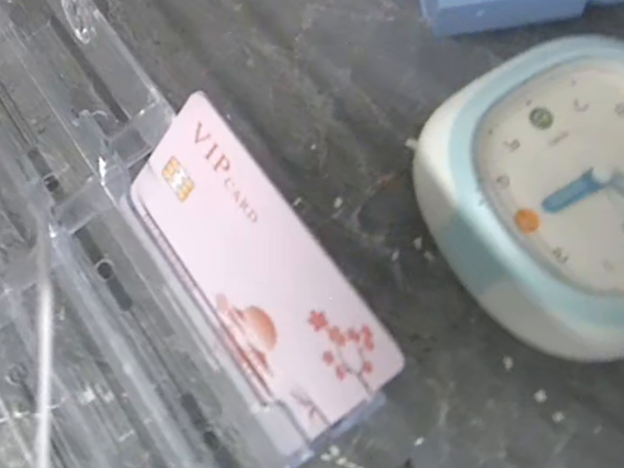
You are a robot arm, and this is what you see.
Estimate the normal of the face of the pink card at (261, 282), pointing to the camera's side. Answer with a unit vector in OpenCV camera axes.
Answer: x=-0.57, y=0.29, z=-0.76
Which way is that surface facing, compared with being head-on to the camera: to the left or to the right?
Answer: left
